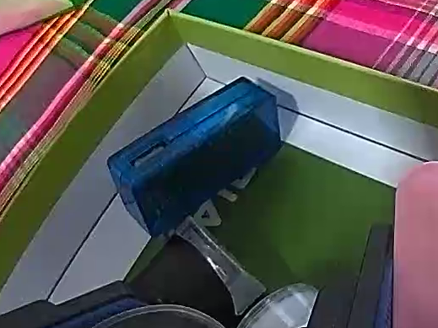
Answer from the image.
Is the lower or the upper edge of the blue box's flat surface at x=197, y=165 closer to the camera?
Upper.

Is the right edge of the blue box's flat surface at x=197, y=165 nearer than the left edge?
No.

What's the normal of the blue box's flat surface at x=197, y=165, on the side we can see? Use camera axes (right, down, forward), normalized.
x=0.58, y=0.45, z=-0.68

